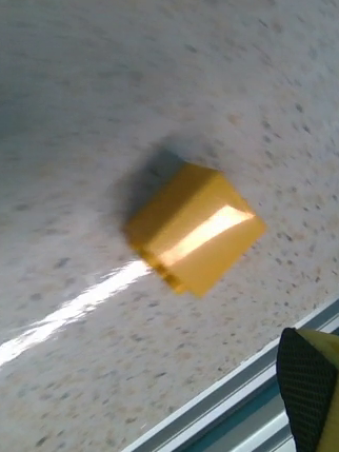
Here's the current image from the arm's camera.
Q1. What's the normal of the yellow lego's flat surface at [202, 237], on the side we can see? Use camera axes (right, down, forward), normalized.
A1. [0.33, 0.25, -0.91]

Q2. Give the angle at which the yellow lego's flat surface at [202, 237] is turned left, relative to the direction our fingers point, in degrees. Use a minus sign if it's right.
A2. -16

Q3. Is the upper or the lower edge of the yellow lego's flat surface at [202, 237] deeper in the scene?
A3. lower

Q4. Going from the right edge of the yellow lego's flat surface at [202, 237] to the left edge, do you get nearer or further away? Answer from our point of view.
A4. nearer

